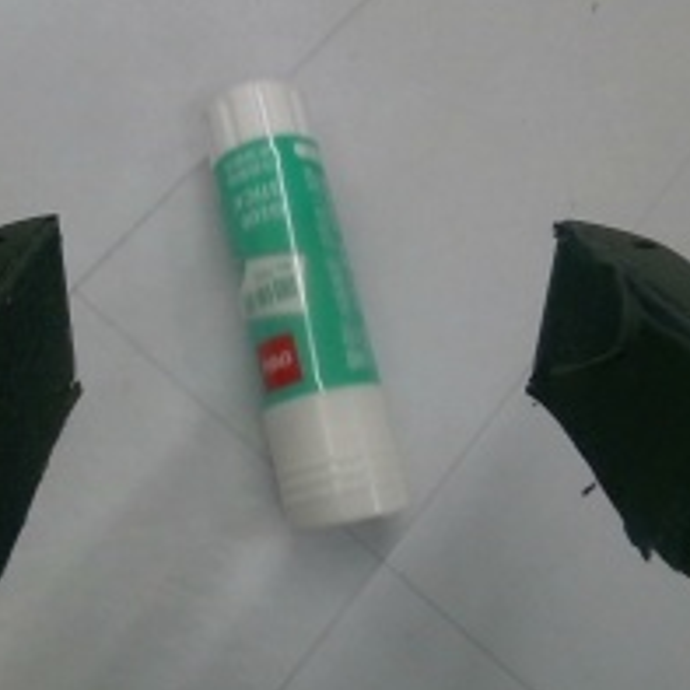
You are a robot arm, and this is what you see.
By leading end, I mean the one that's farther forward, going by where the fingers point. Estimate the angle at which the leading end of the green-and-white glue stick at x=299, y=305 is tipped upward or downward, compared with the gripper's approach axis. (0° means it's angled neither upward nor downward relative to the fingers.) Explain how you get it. Ends: upper x=246, y=83; lower x=350, y=524
Axis, lower to upper (right, down, forward): x=-0.23, y=-0.95, z=0.19
Fingers: x=-0.11, y=-0.30, z=0.95
Result: up by 60 degrees
